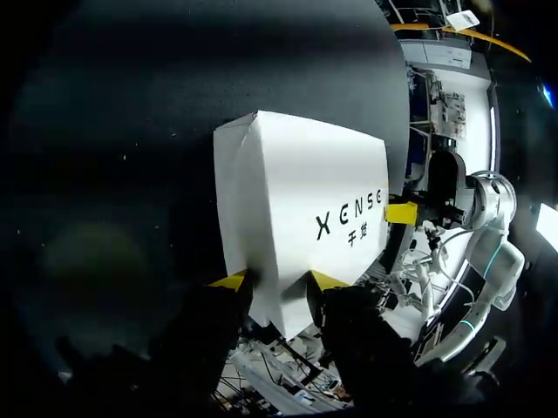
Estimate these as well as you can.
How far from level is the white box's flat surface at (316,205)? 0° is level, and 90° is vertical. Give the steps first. Normal (right, down, forward): (0.66, 0.11, -0.74)
Up: (0.67, 0.27, -0.69)
Result: 9 degrees
